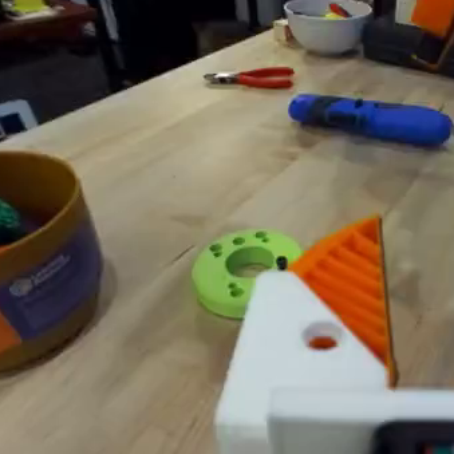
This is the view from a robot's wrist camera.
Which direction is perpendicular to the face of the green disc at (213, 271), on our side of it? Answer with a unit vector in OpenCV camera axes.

(-0.14, -0.78, -0.60)

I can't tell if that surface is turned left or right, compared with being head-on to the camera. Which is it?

left

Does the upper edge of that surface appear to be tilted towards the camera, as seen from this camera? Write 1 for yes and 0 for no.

0

